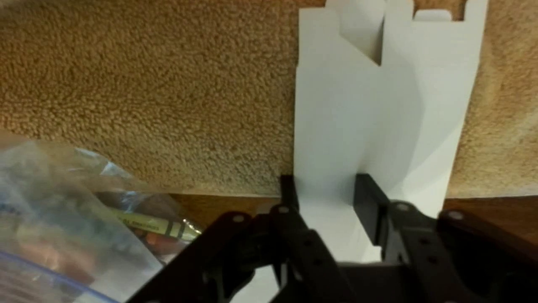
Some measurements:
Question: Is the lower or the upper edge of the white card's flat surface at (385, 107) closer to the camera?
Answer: upper

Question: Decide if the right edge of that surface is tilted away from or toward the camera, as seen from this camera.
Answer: away

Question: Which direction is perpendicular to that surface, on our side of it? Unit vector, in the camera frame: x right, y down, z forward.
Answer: (0.13, 0.35, -0.93)

